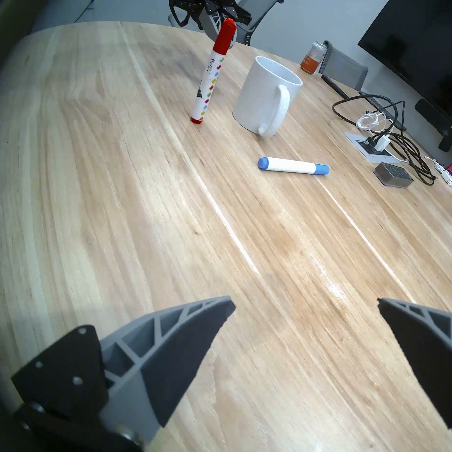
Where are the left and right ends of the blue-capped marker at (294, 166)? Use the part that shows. (257, 162) and (329, 170)
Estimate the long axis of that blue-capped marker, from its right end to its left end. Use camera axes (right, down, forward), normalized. [-0.91, 0.09, -0.41]
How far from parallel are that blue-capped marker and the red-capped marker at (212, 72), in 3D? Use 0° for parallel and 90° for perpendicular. 88°
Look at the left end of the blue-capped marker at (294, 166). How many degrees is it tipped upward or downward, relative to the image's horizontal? 6° upward
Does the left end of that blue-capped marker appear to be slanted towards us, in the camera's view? Yes
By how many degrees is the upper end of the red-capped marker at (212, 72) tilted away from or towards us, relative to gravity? 4° away from us
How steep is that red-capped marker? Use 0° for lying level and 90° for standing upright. 86°
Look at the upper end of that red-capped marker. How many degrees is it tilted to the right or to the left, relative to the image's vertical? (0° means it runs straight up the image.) 20° to the right
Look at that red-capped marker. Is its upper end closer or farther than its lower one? Closer
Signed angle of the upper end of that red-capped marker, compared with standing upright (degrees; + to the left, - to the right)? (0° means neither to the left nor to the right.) 0
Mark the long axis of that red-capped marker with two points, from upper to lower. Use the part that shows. (233, 19) and (195, 123)
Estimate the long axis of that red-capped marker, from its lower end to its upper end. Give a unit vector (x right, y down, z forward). [0.29, -0.66, -0.69]
